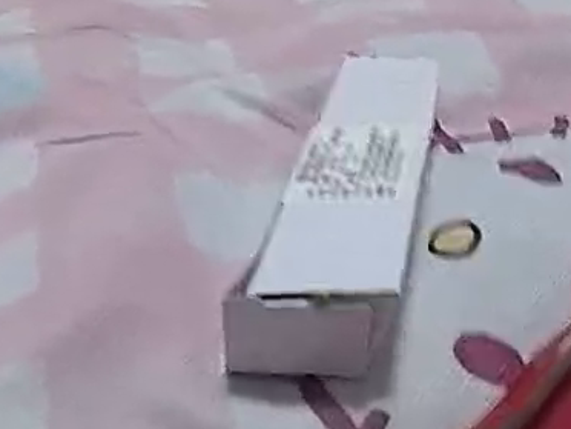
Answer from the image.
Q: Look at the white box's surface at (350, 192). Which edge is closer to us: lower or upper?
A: the lower edge
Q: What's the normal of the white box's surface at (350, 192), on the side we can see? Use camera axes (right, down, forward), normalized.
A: x=-0.09, y=-0.87, z=-0.49
